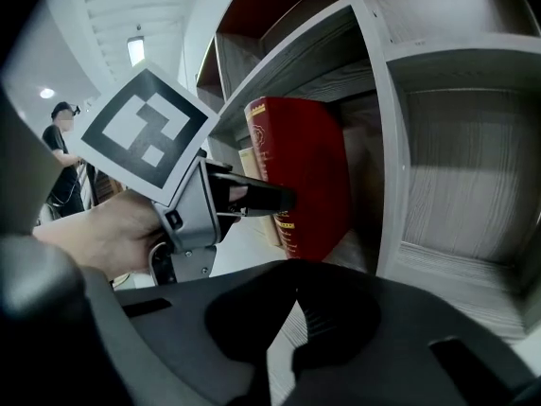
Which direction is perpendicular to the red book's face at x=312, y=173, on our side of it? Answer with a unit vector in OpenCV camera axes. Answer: x=0.50, y=0.17, z=-0.85
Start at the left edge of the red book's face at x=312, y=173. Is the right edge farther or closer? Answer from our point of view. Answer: Farther
